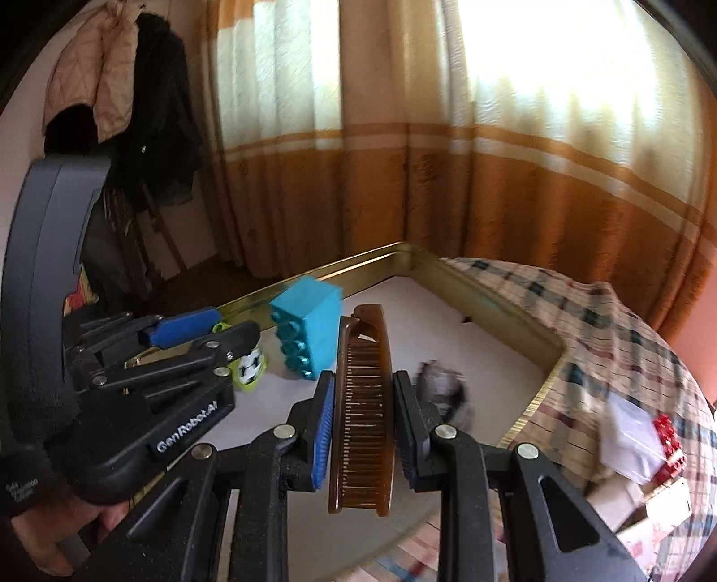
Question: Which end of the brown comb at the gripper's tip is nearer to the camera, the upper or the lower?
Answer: lower

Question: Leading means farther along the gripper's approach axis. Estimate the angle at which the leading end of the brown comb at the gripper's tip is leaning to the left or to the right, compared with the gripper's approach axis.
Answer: 0 degrees

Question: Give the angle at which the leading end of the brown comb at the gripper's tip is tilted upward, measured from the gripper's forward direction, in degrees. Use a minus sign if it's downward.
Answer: 30

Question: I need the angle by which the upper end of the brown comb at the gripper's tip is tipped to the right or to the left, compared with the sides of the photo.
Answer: 0 degrees

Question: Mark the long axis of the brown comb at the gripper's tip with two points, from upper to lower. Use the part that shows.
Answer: 363,304 and 364,516

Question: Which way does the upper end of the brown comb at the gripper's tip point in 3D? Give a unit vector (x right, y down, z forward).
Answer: (0.01, -0.66, 0.75)

